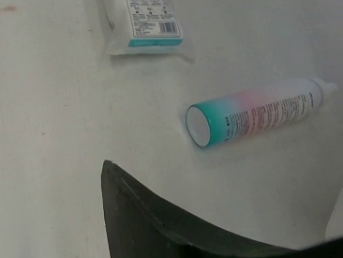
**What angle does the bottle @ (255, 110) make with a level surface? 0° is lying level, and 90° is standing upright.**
0°

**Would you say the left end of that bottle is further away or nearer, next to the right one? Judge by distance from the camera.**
Nearer

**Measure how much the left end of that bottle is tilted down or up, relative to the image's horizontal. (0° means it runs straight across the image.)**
Down by 16°

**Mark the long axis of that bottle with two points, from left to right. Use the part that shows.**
(187, 130) and (336, 86)

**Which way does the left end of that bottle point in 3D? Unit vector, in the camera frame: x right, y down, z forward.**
(-0.87, 0.26, -0.42)

